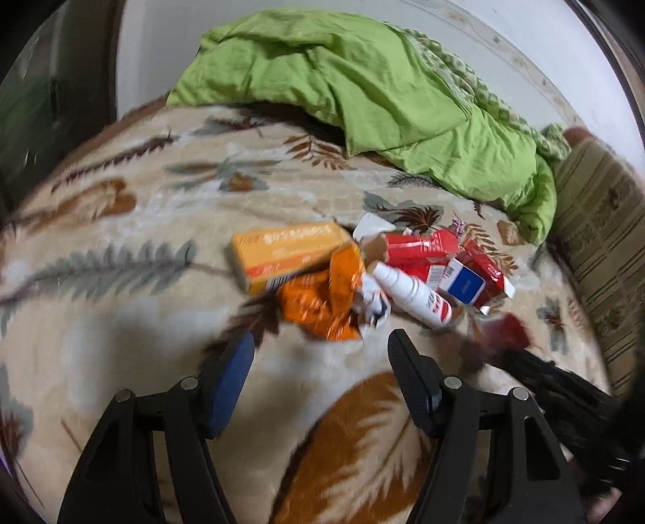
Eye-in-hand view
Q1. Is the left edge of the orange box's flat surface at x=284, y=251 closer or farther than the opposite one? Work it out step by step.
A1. Normal (right, down, forward): [0.30, -0.60, -0.74]
Result: Closer

